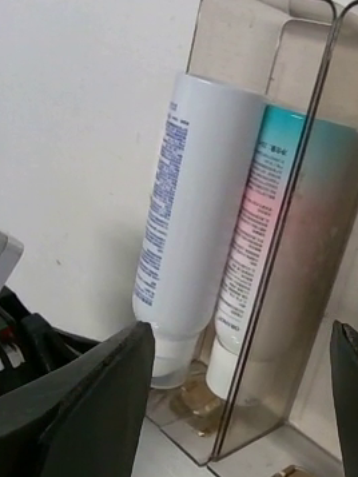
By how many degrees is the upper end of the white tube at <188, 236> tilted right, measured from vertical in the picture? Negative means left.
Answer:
11
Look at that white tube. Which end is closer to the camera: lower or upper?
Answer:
upper
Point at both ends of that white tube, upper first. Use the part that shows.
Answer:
<217, 82> and <160, 387>
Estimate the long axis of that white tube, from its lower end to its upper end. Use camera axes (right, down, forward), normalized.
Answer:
x=0.17, y=-0.93, z=-0.34
